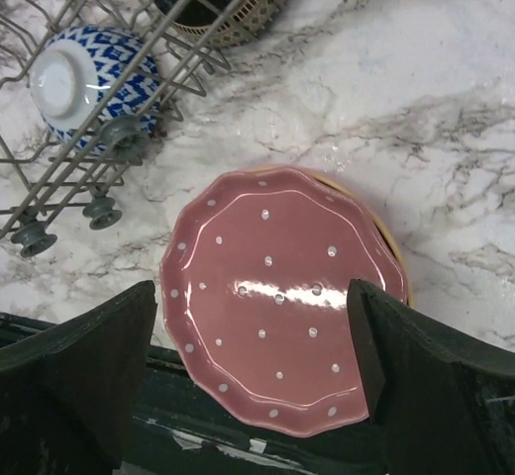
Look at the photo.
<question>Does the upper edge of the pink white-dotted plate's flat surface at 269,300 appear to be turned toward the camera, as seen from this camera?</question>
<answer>Yes</answer>
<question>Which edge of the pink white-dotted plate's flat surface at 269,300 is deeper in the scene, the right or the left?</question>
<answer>Left</answer>
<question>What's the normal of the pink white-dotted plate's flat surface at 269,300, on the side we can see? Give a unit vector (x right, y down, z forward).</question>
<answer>x=-0.47, y=0.12, z=-0.88</answer>
